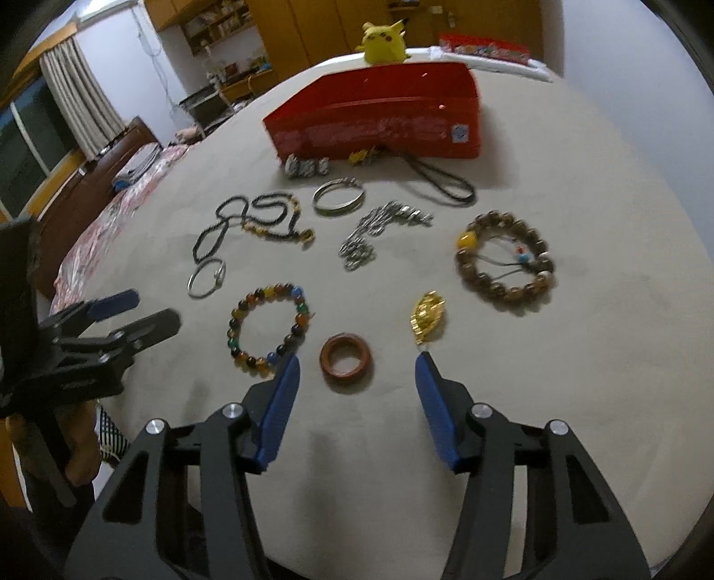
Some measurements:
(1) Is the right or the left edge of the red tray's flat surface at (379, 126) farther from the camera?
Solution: Left
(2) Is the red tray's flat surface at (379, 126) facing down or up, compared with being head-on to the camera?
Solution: Down
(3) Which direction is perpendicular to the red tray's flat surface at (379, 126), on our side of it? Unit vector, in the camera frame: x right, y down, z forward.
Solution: (-0.27, 0.81, -0.52)
